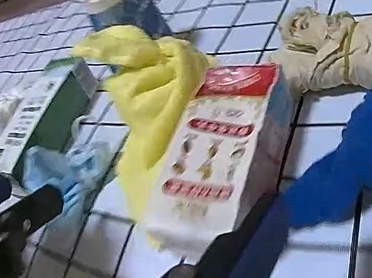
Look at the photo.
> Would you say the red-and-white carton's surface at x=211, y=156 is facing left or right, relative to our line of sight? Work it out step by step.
Normal (right, down, forward): [-0.40, -0.63, -0.66]
Result: Left
